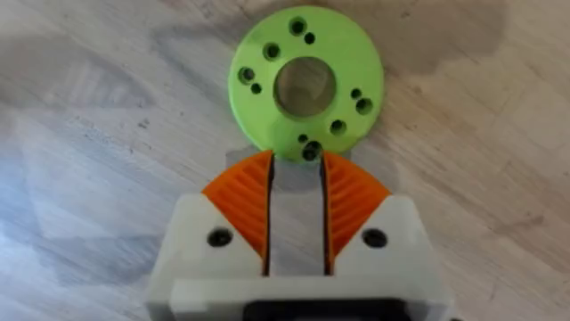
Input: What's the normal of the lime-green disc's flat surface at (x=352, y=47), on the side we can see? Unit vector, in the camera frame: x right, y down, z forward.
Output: [0.00, 0.34, -0.94]
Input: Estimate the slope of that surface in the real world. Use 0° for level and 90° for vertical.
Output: 0 deg
